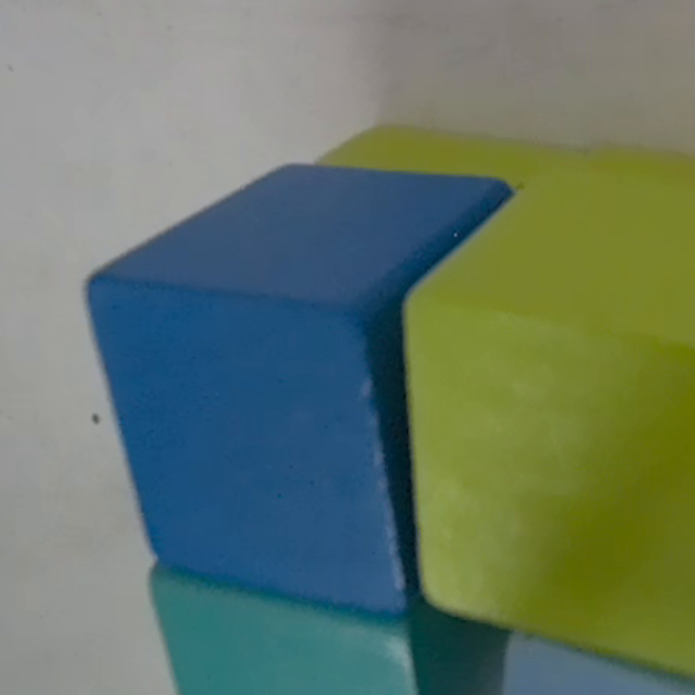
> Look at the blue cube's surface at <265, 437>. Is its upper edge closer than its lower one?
Yes
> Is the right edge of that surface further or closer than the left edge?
Closer
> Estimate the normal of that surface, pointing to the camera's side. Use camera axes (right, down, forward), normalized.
(-0.54, 0.45, -0.71)
